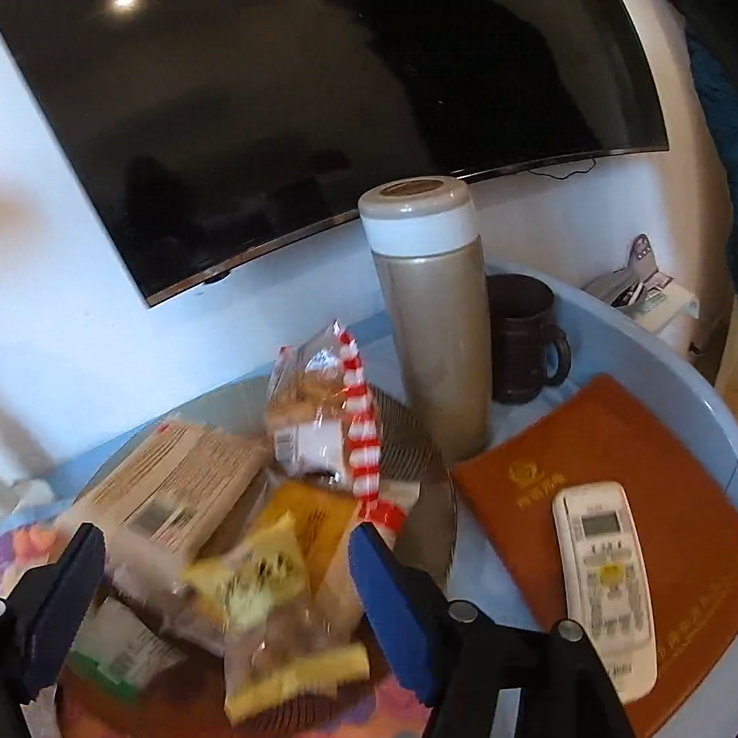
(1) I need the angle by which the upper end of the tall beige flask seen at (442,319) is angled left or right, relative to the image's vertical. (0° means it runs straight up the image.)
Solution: 10 deg left.
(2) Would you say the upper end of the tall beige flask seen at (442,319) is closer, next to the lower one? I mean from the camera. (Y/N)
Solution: Y
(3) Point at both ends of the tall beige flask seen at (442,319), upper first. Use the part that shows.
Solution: (408,178) and (456,463)
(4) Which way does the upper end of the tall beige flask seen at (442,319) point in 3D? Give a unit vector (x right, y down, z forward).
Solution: [-0.21, -0.80, -0.55]
